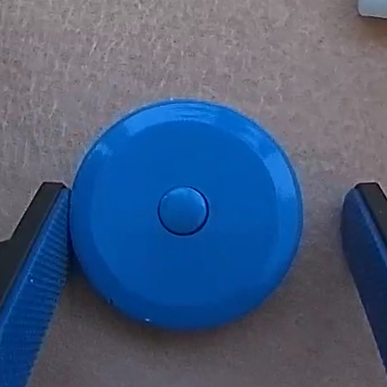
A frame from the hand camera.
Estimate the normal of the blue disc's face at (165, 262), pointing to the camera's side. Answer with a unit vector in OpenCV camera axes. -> x=-0.07, y=-0.02, z=-1.00
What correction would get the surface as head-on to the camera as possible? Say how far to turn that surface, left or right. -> turn it right by 7 degrees
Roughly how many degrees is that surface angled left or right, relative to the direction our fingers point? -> left by 3 degrees
